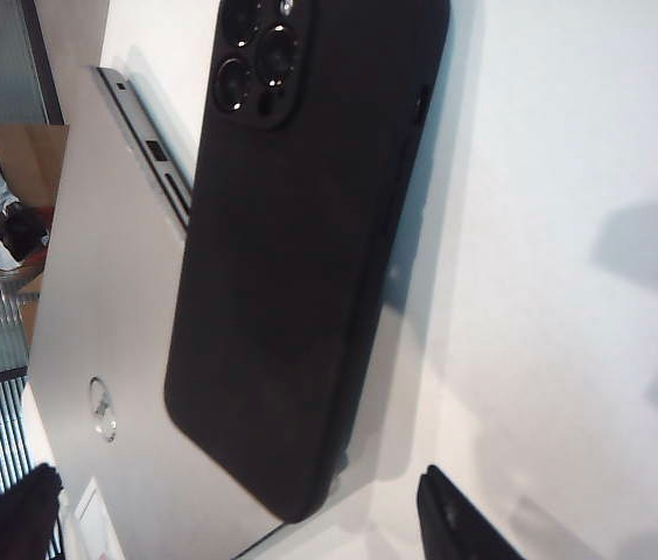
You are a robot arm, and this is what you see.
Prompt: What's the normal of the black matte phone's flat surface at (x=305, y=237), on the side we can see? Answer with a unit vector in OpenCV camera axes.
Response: (-0.61, 0.09, -0.79)

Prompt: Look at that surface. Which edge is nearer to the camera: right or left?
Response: Right.

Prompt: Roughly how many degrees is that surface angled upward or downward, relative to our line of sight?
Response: 2 deg down.

